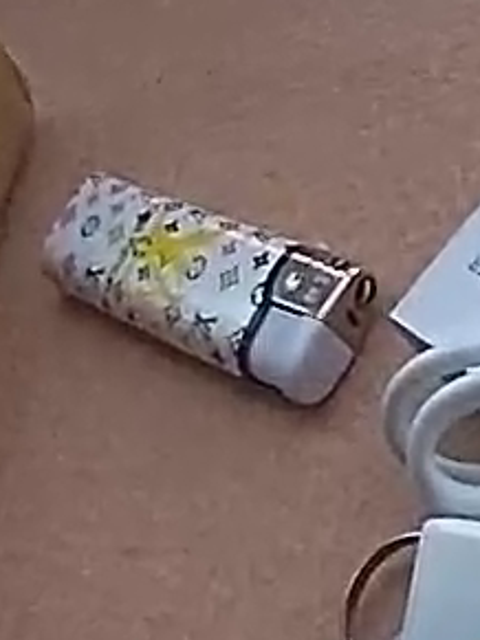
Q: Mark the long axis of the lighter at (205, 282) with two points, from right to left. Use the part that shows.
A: (356, 348) and (56, 215)
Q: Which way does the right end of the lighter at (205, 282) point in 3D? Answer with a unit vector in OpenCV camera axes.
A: [0.62, 0.27, -0.74]
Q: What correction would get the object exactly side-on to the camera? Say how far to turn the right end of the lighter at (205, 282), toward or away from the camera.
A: Turn it away from the camera by 50°.
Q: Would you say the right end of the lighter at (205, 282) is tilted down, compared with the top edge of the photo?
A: Yes.
